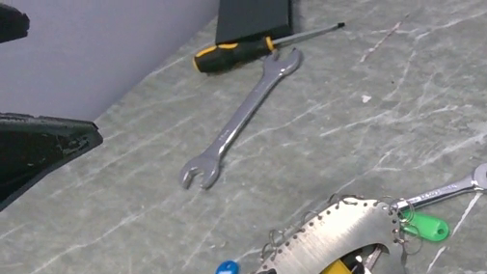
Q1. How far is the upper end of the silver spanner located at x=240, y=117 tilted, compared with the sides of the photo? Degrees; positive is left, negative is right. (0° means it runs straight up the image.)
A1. -36

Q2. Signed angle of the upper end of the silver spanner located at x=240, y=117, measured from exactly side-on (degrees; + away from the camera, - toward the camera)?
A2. 27

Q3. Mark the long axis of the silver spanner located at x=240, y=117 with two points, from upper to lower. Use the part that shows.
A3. x=293, y=45 and x=188, y=190

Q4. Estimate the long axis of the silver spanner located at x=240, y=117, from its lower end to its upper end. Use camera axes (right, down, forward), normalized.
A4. [0.52, -0.76, 0.40]

